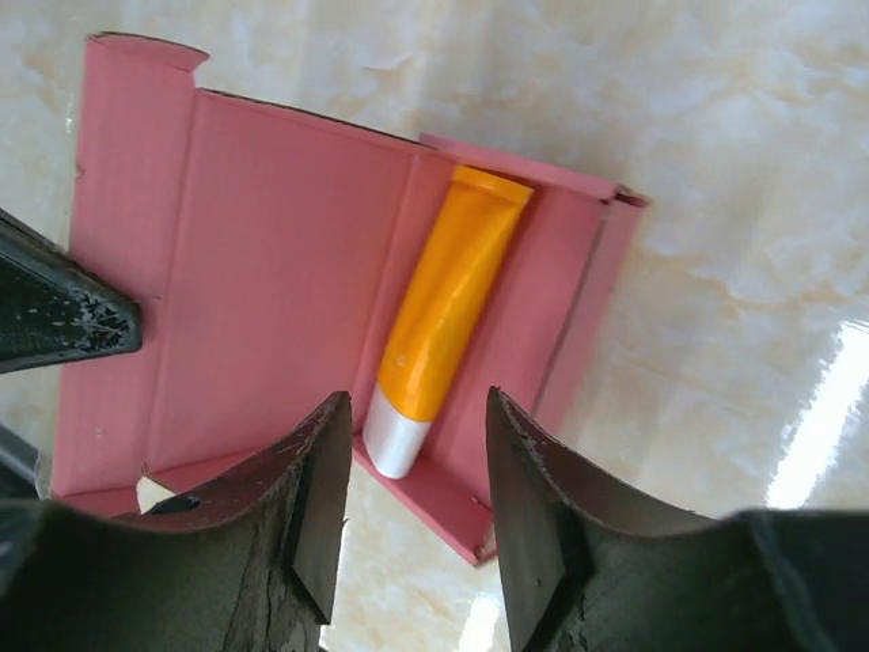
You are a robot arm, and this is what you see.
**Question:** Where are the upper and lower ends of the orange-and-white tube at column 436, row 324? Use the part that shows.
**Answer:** column 495, row 174 and column 377, row 474

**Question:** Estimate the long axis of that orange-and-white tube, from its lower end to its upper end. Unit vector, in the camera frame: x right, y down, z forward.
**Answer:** [0.36, -0.91, -0.19]

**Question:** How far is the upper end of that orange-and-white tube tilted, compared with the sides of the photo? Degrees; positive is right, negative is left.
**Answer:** 21

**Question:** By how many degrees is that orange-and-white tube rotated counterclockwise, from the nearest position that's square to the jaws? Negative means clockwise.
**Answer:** -25

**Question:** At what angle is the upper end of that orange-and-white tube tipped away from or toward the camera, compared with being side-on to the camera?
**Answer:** 12 degrees toward

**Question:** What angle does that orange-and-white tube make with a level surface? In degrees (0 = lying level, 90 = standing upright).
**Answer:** 4 degrees

